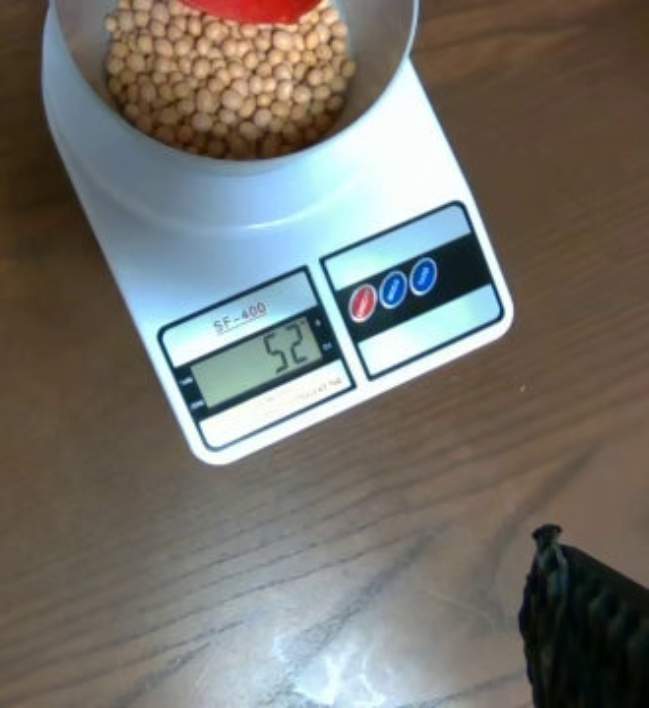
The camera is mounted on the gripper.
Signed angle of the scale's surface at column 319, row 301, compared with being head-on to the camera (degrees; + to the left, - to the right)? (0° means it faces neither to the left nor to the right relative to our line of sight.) -14
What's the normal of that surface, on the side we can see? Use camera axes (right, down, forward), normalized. x=0.25, y=0.03, z=-0.97
